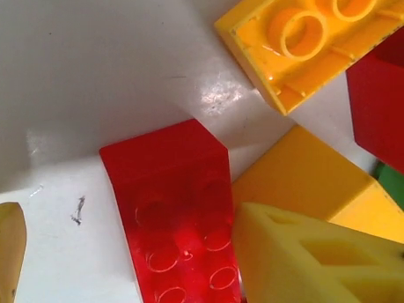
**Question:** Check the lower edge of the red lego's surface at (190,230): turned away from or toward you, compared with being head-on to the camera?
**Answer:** Away from me.

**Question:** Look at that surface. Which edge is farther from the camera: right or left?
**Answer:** The right edge.

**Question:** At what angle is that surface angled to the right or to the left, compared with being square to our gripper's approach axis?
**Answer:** To the right by 12°.

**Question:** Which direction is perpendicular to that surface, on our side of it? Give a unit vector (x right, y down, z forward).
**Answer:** [0.39, 0.48, -0.79]

